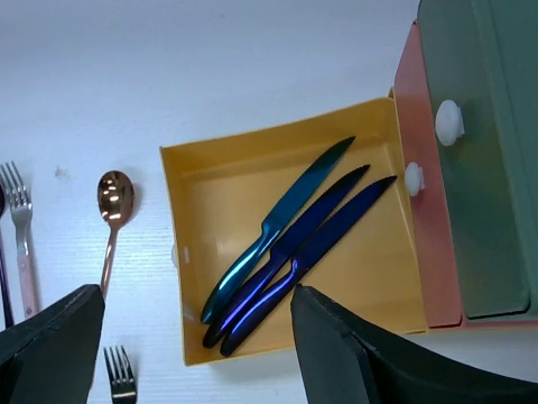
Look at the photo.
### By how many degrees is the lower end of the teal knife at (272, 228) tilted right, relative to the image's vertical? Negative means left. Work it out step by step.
Ends: lower (201, 319); upper (347, 131)
Result: -38

